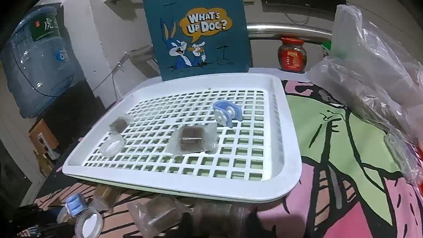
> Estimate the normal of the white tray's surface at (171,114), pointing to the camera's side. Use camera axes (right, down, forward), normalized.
(-0.17, -0.85, -0.50)
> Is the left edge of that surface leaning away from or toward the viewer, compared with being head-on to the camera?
away
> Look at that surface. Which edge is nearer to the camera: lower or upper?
lower
